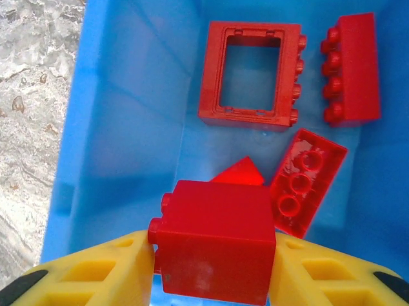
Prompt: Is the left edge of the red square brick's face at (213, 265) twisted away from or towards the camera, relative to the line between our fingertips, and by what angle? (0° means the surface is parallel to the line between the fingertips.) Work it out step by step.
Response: Normal (right, down, forward): x=-0.14, y=0.42, z=-0.90
Line between the fingertips: x=1.00, y=0.00, z=-0.02
Result: 7° away from the camera

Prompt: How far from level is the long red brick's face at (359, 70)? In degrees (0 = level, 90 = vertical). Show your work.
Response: Normal (right, down, forward): x=-0.14, y=-0.04, z=-0.99
Up: x=-0.20, y=-0.04, z=-0.98
Result: 3°

